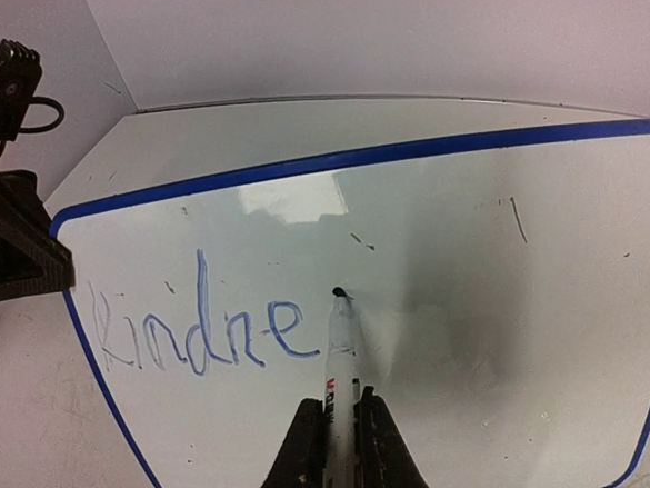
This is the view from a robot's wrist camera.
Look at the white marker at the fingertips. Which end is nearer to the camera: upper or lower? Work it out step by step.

Ends: upper (343, 288); lower (340, 487)
Axis, lower to upper (right, down, forward): [0.05, -0.27, 0.96]
Result: lower

